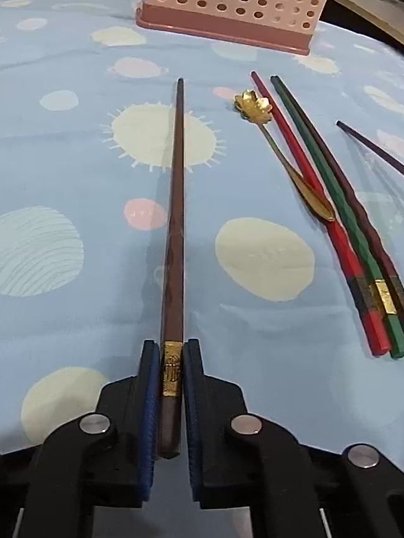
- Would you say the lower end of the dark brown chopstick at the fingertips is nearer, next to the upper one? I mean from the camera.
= Yes
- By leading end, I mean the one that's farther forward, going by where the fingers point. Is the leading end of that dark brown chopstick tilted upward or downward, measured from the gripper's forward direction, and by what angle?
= 35 degrees upward
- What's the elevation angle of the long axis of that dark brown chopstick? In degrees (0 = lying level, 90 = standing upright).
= 3 degrees
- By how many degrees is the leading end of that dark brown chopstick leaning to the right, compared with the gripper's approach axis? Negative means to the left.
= 3
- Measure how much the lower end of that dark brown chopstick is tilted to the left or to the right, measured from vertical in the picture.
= 2 degrees to the left
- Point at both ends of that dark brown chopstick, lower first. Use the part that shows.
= [167, 457] and [180, 78]
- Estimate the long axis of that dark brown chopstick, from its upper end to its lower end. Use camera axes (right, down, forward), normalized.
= (0.02, 0.80, -0.60)
